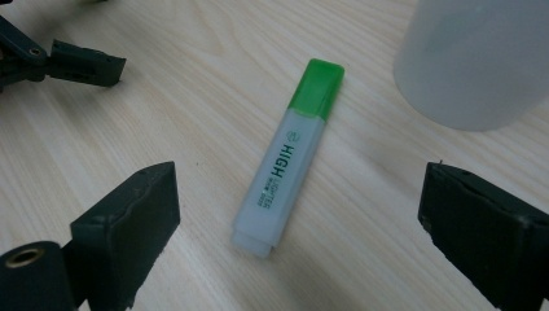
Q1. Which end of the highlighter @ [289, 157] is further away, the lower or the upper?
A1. upper

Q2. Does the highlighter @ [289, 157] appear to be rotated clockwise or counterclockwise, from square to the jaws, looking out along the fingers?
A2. clockwise

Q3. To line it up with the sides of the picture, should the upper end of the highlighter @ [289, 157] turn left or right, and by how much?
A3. turn it left by 23 degrees

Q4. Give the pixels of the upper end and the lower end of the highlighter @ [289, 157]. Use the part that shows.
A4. [329, 61] and [248, 251]

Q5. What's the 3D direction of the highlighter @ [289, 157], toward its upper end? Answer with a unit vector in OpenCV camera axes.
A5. x=0.39, y=-0.87, z=0.32

